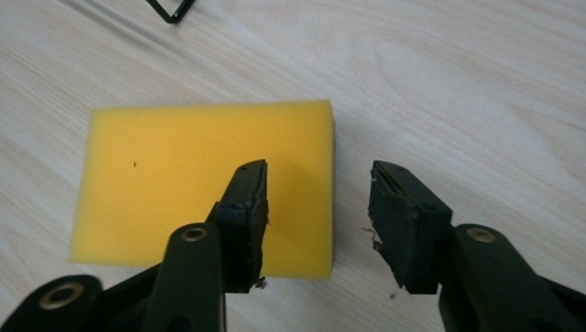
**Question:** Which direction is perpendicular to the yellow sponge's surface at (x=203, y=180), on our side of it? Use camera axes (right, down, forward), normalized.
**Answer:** [-0.11, -0.12, -0.99]

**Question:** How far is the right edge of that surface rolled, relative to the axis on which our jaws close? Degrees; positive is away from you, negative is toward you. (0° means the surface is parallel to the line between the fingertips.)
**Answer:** -7

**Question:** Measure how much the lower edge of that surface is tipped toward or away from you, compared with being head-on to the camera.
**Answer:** 5° toward.

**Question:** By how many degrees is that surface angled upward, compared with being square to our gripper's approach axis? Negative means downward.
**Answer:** 25

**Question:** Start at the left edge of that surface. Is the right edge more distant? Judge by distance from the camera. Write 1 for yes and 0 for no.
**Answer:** 0

